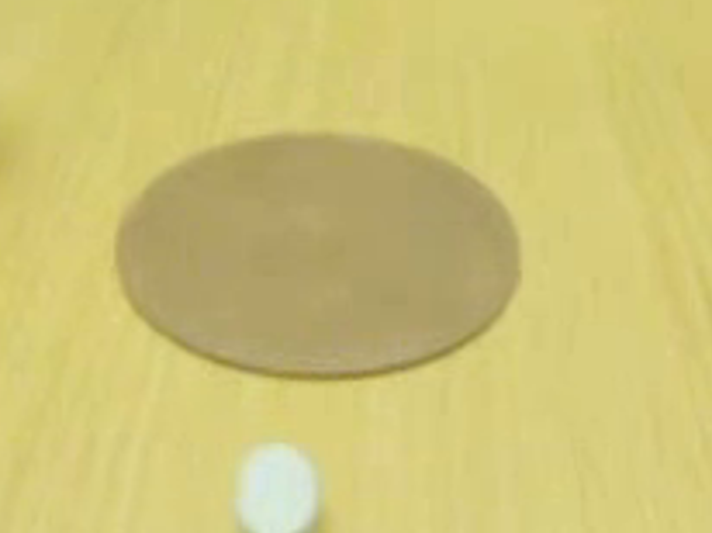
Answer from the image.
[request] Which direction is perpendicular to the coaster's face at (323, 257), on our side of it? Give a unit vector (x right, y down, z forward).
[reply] x=0.04, y=-0.76, z=-0.65
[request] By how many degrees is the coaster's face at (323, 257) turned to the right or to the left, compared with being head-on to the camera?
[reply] right by 2°
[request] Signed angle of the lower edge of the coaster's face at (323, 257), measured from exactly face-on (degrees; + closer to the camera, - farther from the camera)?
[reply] 50
